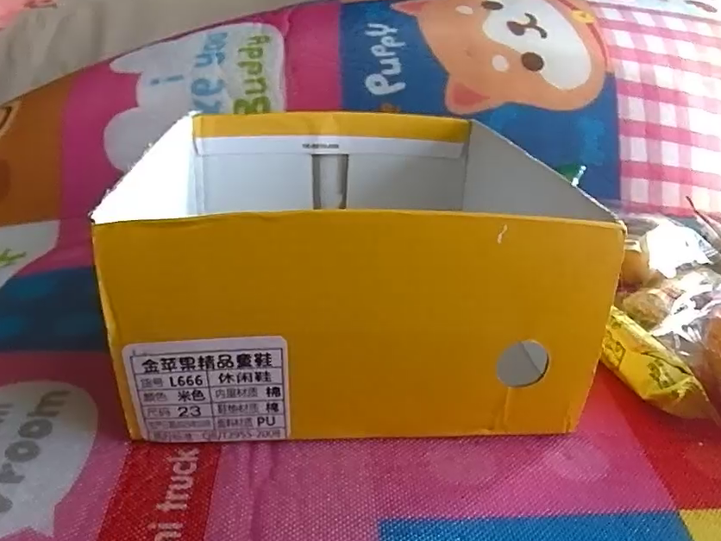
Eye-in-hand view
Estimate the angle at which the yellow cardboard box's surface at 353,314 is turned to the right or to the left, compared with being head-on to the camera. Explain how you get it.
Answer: Normal (right, down, forward): (0.11, 0.41, -0.91)
Result: To the right by 7 degrees.
